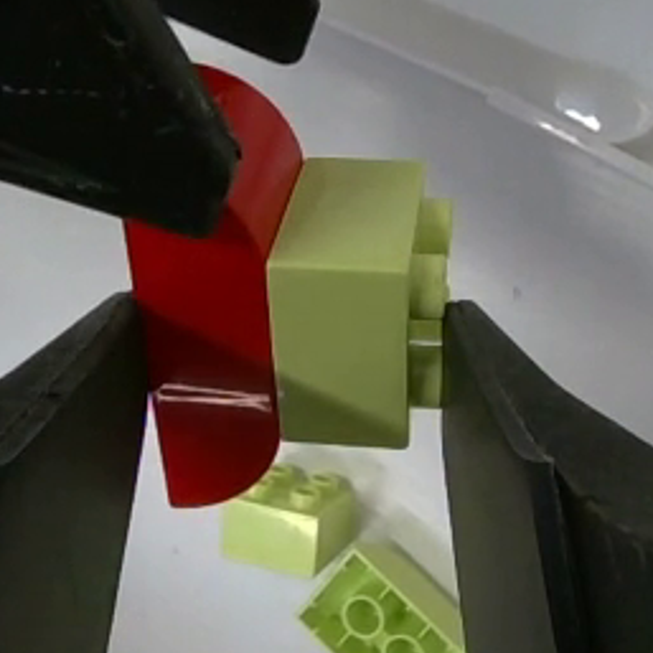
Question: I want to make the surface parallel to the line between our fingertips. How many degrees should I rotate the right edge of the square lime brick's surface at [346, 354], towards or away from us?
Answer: turn it away from us by 8 degrees

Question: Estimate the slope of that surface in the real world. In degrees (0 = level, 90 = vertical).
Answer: 27 degrees

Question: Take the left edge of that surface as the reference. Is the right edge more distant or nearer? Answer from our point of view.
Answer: nearer

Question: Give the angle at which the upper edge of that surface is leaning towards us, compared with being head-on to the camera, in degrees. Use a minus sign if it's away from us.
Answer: 35

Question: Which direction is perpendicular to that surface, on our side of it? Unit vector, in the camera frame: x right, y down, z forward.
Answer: x=-0.15, y=0.54, z=-0.83

